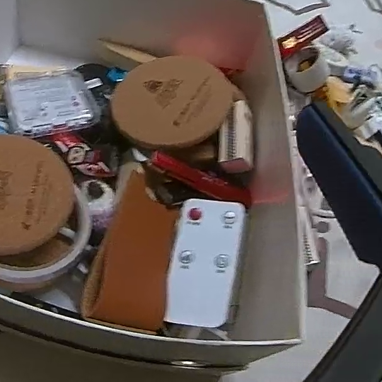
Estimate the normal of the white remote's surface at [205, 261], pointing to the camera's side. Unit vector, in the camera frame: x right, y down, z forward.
[0.01, -0.37, -0.93]

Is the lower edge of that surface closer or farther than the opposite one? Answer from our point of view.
closer

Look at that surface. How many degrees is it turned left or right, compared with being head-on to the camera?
3 degrees right

